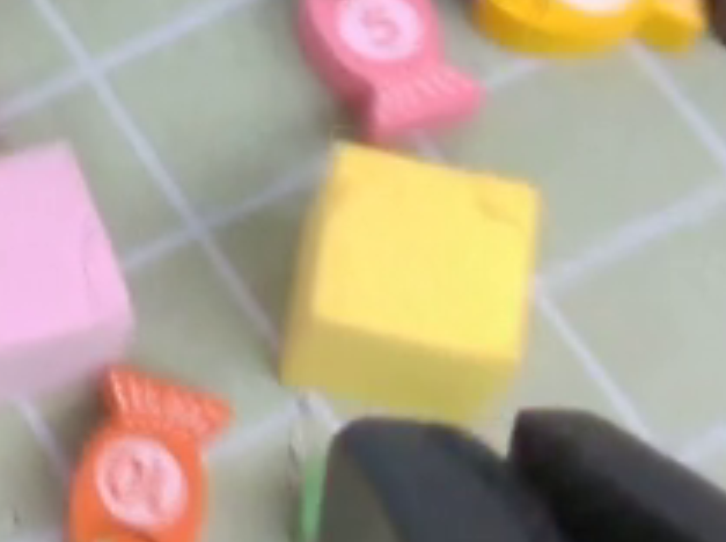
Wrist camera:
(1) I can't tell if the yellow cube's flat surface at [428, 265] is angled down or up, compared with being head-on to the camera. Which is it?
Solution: Up
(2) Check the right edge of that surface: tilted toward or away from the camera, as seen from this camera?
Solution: Away
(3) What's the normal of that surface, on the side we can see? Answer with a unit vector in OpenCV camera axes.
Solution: [0.17, -0.37, -0.92]
